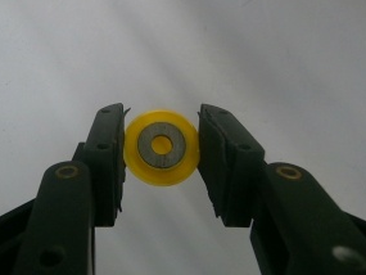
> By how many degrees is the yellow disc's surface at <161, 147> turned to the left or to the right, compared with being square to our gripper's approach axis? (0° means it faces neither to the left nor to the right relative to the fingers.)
1 degree to the left.
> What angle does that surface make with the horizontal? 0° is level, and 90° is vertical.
5 degrees.
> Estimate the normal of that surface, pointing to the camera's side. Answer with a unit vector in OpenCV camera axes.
x=0.15, y=-0.02, z=-0.99
